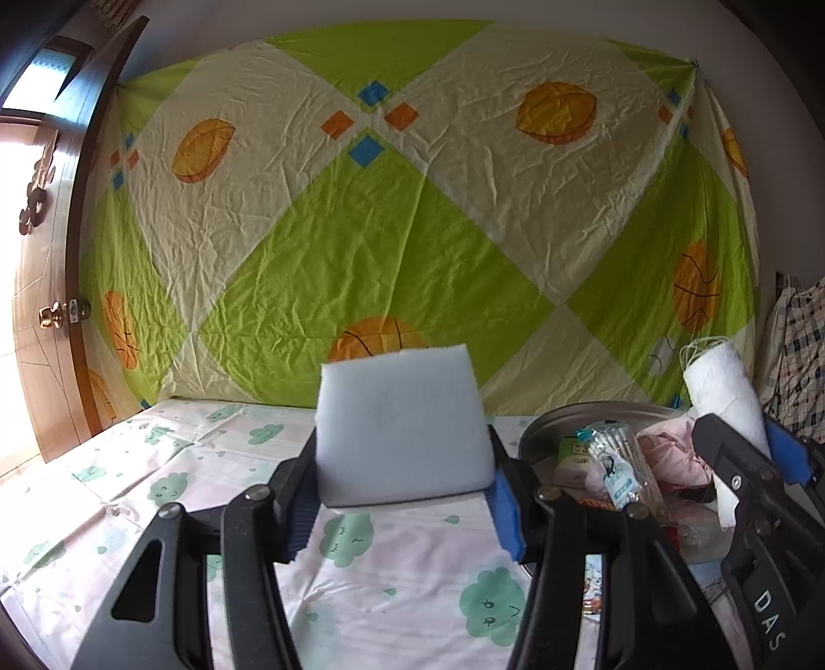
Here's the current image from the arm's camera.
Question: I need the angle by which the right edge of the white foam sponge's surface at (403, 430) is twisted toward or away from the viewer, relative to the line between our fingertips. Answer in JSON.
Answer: {"direction": "toward", "degrees": 4}

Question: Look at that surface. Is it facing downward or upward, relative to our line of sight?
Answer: Up.

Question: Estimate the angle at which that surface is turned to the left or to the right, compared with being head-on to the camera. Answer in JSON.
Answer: {"direction": "left", "degrees": 3}

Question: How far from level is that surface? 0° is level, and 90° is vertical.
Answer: 40 deg.

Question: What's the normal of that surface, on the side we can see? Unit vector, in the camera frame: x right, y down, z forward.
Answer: x=-0.03, y=-0.65, z=-0.76

